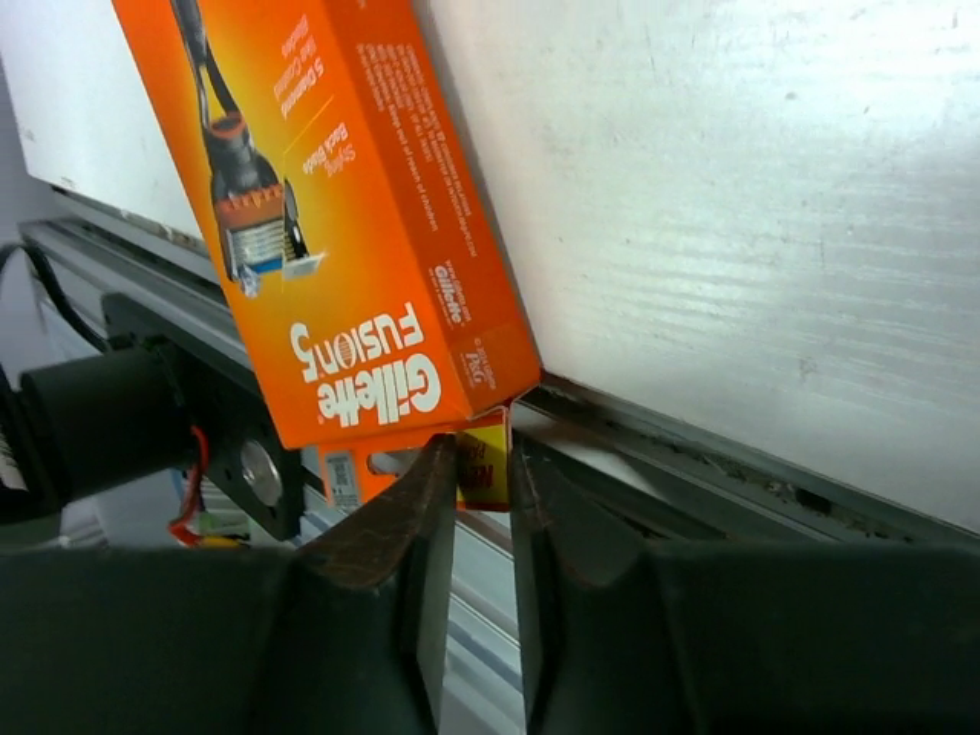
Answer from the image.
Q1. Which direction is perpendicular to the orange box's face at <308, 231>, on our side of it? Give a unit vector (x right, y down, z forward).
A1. x=-0.67, y=0.30, z=-0.68

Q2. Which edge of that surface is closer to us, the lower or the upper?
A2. Upper.

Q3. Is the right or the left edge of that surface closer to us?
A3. Right.

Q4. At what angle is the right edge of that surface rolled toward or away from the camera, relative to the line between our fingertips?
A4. Toward by 42 deg.

